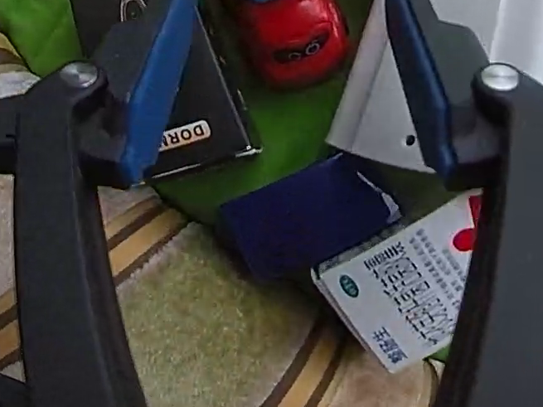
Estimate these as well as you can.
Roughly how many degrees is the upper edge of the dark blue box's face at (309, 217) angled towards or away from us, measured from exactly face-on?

Towards by 5°

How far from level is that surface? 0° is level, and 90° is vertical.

5°

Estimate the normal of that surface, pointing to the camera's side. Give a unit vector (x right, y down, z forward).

x=-0.13, y=0.06, z=-0.99

